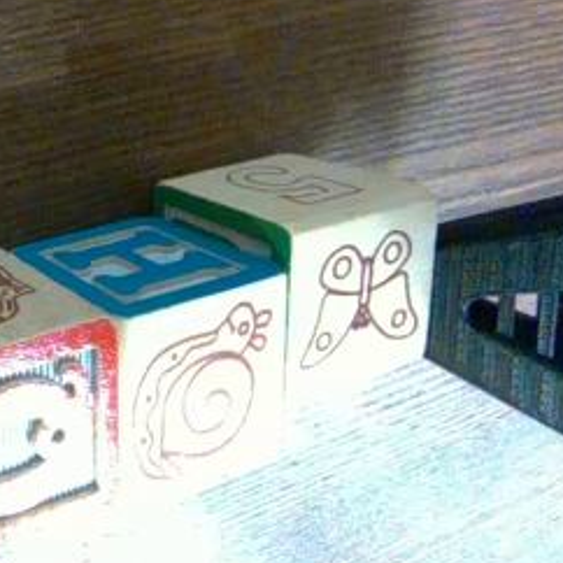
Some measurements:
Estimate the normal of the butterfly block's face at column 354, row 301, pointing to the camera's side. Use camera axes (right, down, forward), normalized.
[0.75, 0.25, -0.61]
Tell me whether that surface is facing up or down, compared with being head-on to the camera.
down
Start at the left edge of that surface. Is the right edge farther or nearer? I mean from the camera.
farther
